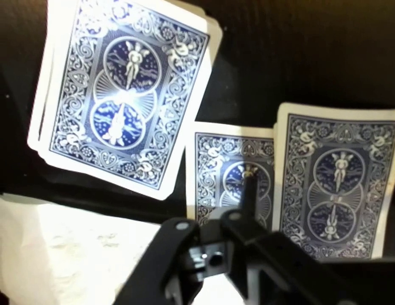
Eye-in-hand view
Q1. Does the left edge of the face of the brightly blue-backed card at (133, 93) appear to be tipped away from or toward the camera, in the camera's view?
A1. away from the camera

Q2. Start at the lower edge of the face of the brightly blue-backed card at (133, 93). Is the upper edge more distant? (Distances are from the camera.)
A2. no

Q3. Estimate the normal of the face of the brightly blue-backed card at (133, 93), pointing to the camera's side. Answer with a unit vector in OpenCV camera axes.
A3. [-0.22, 0.35, -0.91]

